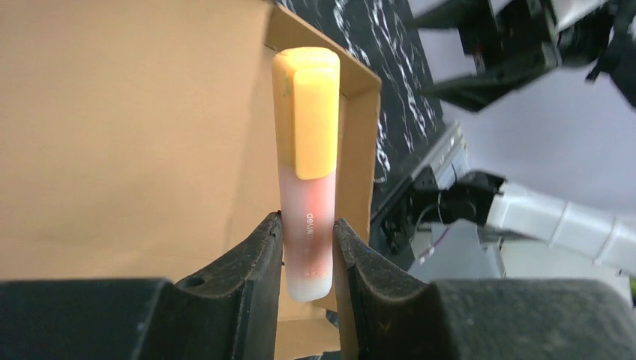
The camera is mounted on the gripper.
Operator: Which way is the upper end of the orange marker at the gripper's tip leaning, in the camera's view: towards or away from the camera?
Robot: Towards
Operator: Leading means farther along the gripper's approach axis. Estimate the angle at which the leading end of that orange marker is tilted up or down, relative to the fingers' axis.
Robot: Up by 71 degrees
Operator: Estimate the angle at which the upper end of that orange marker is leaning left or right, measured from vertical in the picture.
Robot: Left by 1 degree
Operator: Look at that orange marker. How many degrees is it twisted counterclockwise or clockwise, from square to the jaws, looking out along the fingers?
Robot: Counterclockwise by 1 degree
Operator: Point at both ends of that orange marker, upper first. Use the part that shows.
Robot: (306, 47) and (309, 301)
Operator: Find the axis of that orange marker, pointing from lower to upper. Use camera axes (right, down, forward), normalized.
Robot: x=0.00, y=-0.86, z=-0.51
